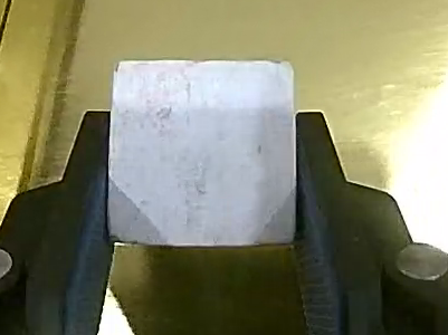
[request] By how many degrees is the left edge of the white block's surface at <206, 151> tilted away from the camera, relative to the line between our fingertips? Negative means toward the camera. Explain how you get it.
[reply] Normal (right, down, forward): [0.01, -0.10, -0.99]
Line between the fingertips: [1.00, 0.00, 0.04]
Result: 2
